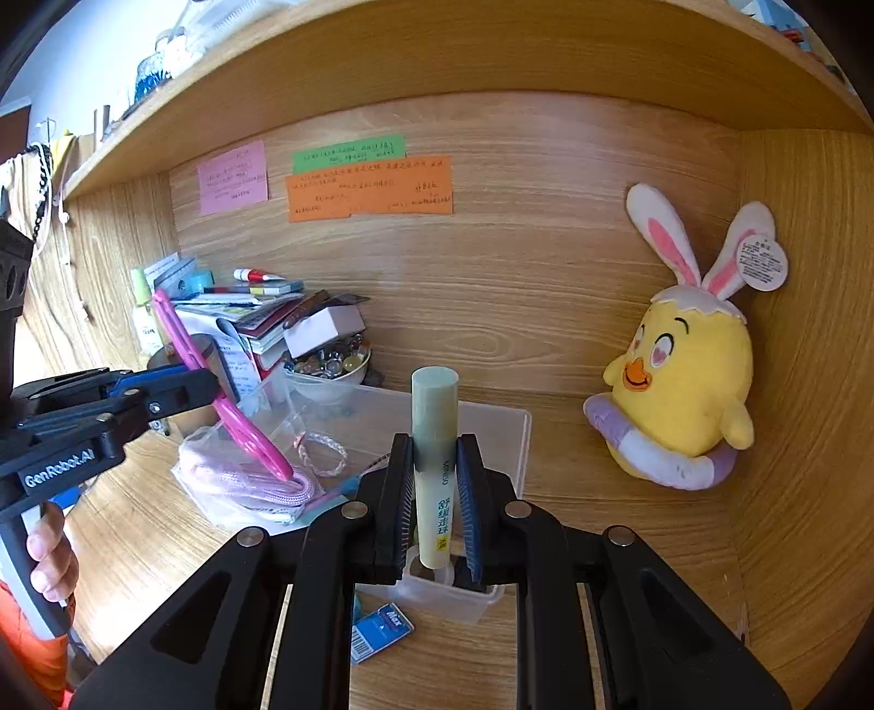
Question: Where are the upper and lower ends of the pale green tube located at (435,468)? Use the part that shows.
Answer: (435,367) and (434,569)

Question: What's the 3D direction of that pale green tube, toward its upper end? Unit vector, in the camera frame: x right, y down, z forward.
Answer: [0.00, -0.94, -0.34]

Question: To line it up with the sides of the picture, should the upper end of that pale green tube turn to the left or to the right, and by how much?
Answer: 0°.

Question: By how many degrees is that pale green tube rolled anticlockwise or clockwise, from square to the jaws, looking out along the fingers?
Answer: 0°.

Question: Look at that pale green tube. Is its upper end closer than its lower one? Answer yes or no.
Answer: Yes.

